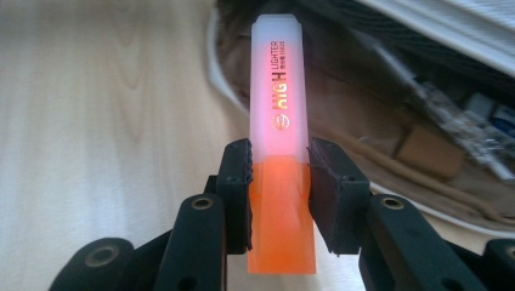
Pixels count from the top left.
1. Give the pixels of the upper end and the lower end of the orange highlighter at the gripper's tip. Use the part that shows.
(278, 14) and (283, 274)
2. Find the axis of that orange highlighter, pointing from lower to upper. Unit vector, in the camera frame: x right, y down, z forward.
(0.02, -0.91, 0.41)
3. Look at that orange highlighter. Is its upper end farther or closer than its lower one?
farther
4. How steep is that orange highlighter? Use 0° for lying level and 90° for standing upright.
0°
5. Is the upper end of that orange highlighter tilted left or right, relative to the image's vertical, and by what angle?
1° left
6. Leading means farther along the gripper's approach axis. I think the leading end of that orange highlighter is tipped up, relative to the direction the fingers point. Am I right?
yes
